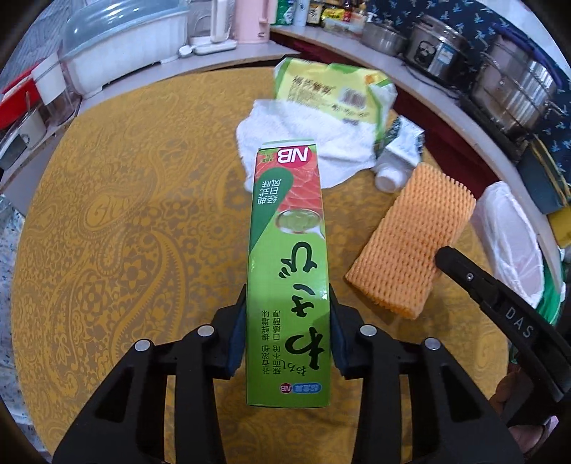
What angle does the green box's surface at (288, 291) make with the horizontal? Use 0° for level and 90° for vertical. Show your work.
Normal (right, down, forward): [-0.10, -0.39, -0.92]
Up: [0.11, -0.46, -0.88]
Result: 13°

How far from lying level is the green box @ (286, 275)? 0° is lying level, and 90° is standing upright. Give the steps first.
Ends: upper (286, 140); lower (286, 408)
Axis, lower to upper (right, down, forward): [0.00, -0.92, 0.39]
Up: [0.11, -0.46, -0.88]
Result: 5°

